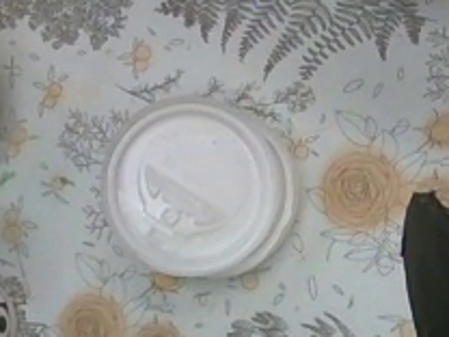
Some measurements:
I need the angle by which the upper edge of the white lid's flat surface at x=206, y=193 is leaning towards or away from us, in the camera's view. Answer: 7° away from us
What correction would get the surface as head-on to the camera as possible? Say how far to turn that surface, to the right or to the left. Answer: Turn it 4° to the right
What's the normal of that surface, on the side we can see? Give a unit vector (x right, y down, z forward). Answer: x=-0.05, y=-0.14, z=-0.99
